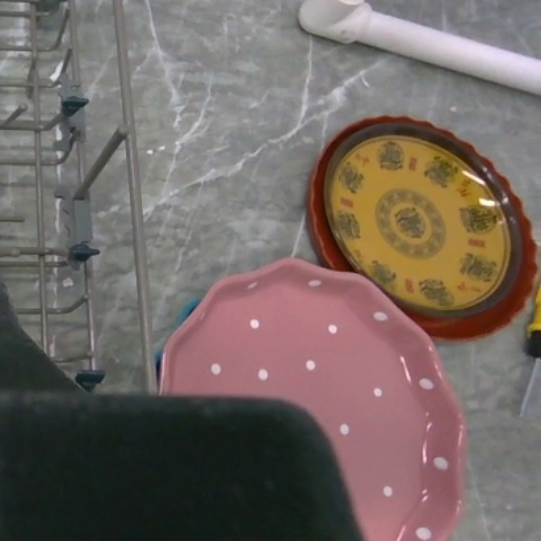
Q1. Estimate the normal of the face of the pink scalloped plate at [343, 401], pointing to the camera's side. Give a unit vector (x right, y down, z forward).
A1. x=0.51, y=-0.17, z=-0.84

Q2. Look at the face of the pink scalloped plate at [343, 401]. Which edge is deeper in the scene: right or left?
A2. right

